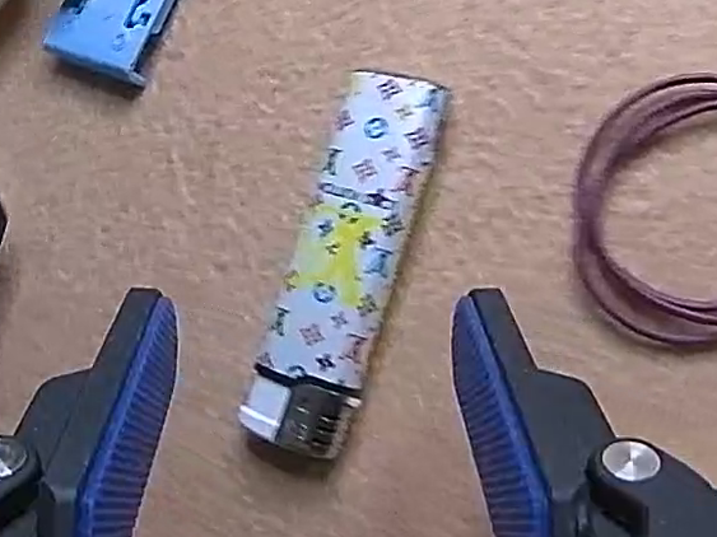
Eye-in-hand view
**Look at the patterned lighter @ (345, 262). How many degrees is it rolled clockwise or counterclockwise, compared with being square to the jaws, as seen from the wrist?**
Clockwise by 19 degrees

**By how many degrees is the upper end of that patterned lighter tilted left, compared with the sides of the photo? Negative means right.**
-18

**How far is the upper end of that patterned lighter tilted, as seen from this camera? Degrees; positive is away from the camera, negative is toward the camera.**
0

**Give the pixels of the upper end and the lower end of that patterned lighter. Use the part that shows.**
(403, 73) and (283, 449)

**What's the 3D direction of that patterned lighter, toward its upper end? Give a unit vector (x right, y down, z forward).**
[0.30, -0.95, -0.01]

